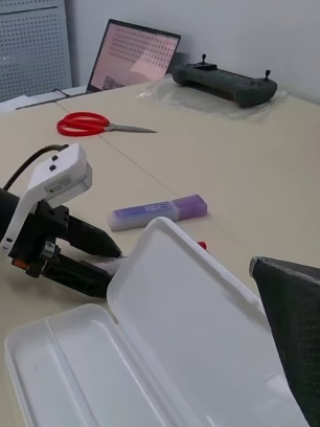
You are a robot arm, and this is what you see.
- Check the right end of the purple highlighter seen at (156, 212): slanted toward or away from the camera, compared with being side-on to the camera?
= Away from the camera.
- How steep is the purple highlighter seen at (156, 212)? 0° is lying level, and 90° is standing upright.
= 1 degree.
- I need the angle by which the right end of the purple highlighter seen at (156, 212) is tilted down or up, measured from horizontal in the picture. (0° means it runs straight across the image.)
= 10 degrees up.
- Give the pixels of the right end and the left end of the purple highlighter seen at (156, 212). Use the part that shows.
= (206, 203) and (108, 221)
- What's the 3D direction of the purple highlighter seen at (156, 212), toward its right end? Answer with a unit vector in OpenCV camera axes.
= x=0.91, y=-0.17, z=0.37
